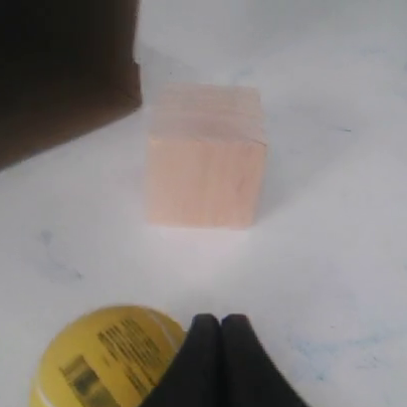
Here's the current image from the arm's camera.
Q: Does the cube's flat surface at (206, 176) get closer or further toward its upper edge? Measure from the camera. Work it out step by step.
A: Normal (right, down, forward): x=0.02, y=0.65, z=-0.76
Result: closer
